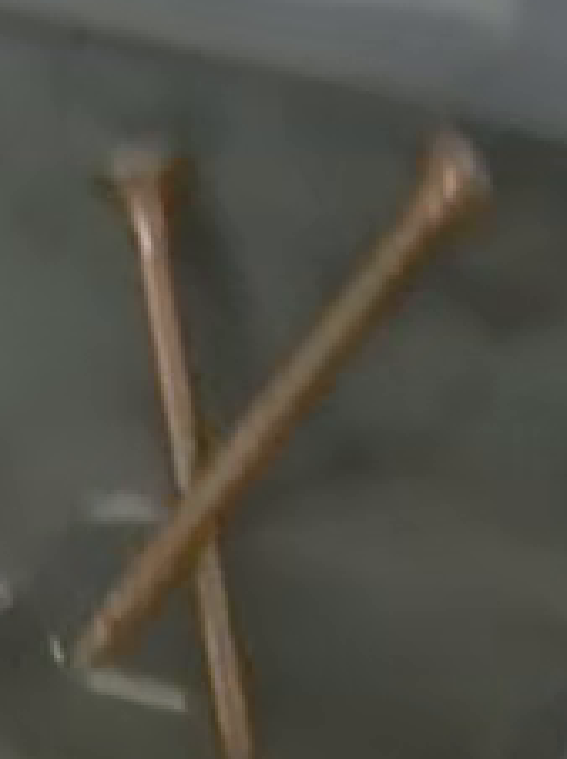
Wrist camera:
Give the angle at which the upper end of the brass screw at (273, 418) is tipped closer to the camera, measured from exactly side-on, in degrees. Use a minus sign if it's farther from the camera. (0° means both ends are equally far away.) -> 3
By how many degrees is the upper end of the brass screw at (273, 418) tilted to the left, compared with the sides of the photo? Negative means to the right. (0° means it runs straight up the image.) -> -38
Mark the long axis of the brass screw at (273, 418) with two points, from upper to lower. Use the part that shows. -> (478, 152) and (81, 668)
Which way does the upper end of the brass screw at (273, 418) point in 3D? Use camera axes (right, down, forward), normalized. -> (0.65, -0.76, -0.03)
